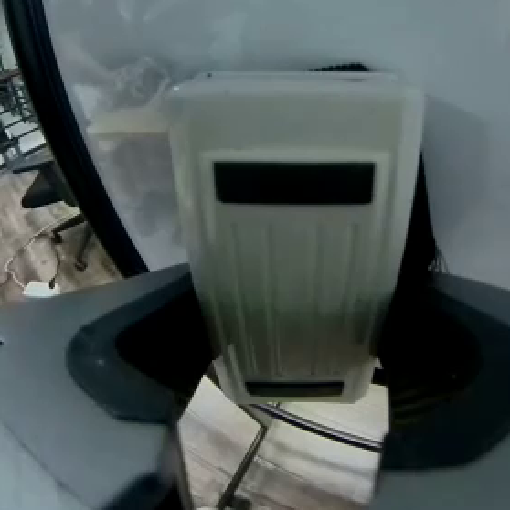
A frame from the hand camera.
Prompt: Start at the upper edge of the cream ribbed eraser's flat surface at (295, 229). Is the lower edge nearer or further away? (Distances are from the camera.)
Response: Further away.

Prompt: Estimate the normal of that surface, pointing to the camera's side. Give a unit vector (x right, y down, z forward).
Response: (-0.12, 0.63, -0.77)

